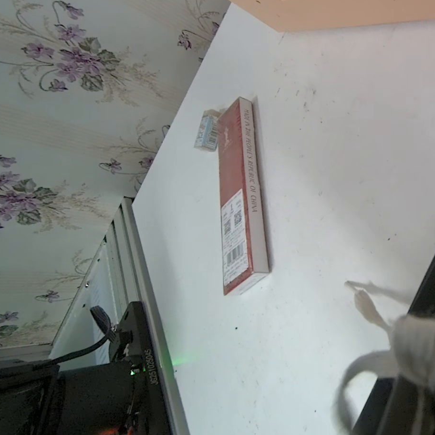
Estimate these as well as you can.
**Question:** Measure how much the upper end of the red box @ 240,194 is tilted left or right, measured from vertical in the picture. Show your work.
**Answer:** Ends: upper 232,97; lower 247,291
Result: 4 deg left

